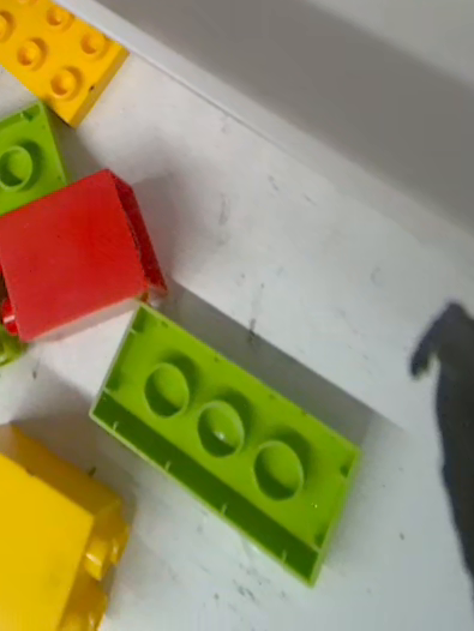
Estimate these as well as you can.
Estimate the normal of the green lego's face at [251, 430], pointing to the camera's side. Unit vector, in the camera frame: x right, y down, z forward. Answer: (-0.12, -0.02, -0.99)
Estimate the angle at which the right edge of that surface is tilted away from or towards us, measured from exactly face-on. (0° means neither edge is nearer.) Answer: 7° towards
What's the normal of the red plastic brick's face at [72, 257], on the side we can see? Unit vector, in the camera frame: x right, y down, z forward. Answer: (-0.10, -0.03, -0.99)
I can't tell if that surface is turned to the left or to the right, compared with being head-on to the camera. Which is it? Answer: left
